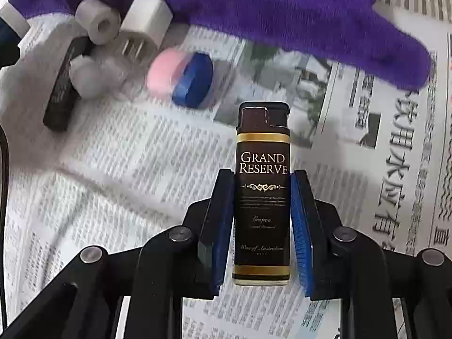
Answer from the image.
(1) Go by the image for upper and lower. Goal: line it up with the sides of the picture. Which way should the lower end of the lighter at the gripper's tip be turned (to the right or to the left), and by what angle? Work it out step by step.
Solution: Ends: lower 263,286; upper 263,101
Result: 0 degrees
